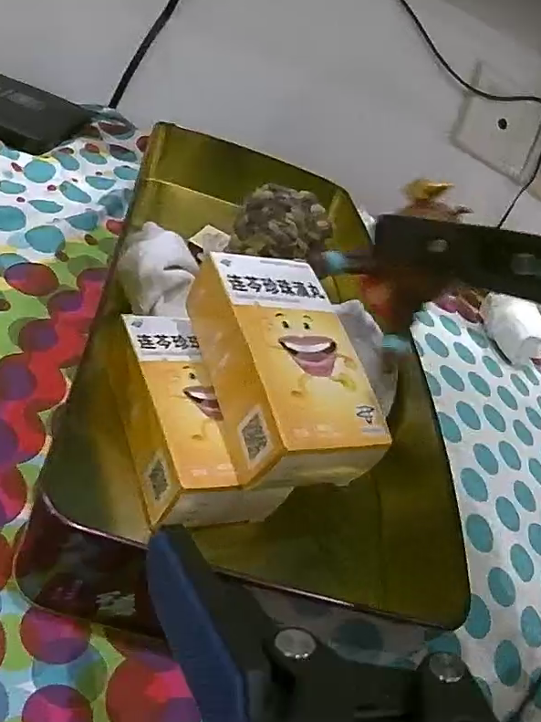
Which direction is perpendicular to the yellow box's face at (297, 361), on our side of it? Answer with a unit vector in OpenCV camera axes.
[0.45, -0.61, -0.66]

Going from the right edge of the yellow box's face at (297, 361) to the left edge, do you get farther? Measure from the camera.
No.

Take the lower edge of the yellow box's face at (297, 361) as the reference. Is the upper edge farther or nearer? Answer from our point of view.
Farther.

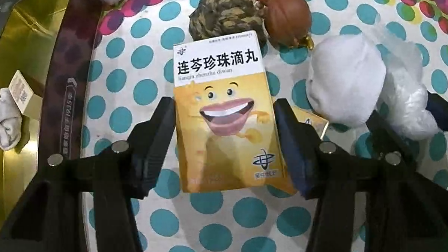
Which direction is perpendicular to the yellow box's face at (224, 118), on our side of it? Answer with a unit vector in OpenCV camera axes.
[-0.14, -0.14, -0.98]

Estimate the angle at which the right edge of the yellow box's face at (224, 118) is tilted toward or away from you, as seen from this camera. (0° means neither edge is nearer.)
8 degrees toward me.

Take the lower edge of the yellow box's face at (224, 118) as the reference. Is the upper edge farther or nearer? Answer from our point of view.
Farther.

